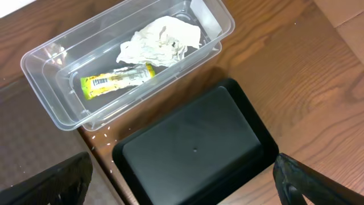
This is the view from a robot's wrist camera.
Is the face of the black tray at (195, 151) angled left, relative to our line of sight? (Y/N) N
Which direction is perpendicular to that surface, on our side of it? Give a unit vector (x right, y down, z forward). [0.10, -0.12, -0.99]
